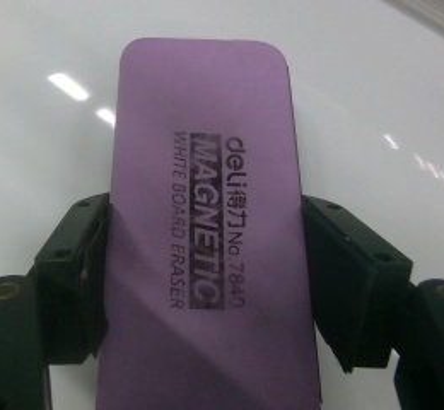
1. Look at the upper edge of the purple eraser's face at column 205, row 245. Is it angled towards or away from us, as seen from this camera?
away from us
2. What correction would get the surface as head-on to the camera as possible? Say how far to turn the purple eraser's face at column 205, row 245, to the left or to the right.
turn it 5 degrees to the left
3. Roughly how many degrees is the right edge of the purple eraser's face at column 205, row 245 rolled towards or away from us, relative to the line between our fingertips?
1 degree towards us
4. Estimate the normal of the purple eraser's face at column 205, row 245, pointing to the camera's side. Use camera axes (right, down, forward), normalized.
[0.13, -0.26, -0.96]
